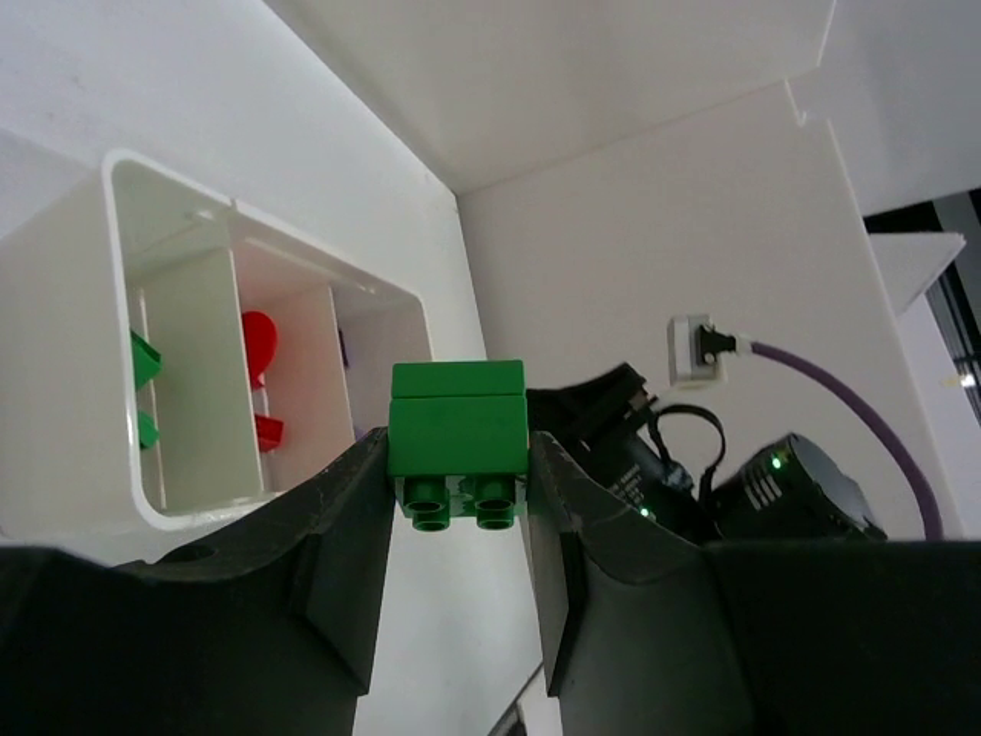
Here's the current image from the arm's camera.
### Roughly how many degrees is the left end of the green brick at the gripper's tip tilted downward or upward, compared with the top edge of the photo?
2 deg downward

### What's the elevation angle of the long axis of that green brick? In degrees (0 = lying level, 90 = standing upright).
68 deg

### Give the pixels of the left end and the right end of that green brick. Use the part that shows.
<391, 382> and <524, 377>

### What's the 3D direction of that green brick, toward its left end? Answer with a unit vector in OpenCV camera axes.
[-1.00, 0.03, -0.02]

